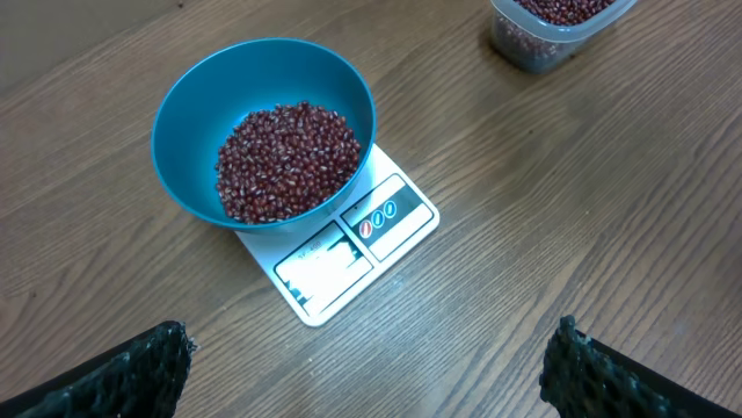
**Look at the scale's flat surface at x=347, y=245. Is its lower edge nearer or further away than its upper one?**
Nearer

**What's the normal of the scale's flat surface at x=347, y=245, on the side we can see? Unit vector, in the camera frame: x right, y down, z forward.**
[0.05, -0.31, -0.95]

